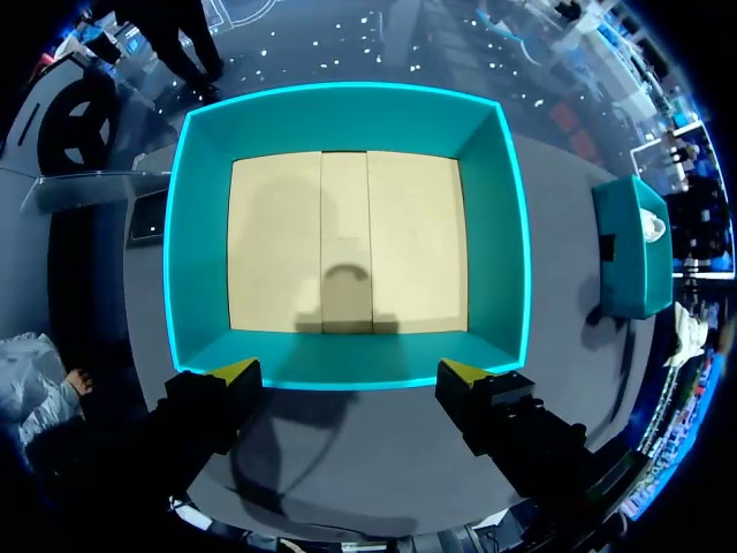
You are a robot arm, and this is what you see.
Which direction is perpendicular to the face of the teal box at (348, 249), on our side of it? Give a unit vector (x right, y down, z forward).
(0.07, 0.02, -1.00)

